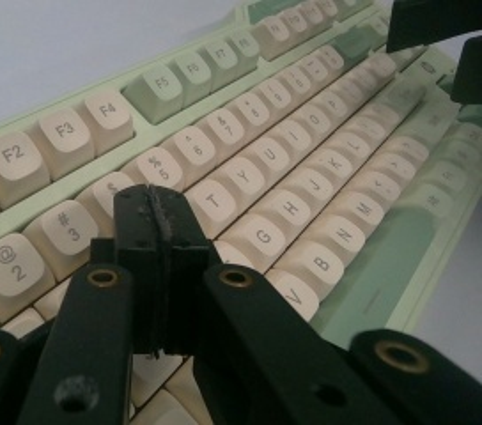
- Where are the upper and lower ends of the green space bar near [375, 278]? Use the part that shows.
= [425, 210] and [329, 341]
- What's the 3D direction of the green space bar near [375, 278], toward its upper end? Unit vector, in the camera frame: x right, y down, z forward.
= (0.54, -0.46, 0.71)
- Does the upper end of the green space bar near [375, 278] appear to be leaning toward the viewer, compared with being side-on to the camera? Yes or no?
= no
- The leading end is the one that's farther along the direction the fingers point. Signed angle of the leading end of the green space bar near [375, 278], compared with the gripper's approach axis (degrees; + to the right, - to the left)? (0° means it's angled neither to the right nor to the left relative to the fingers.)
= 51
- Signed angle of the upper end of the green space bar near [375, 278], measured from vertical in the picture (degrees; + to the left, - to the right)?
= -36
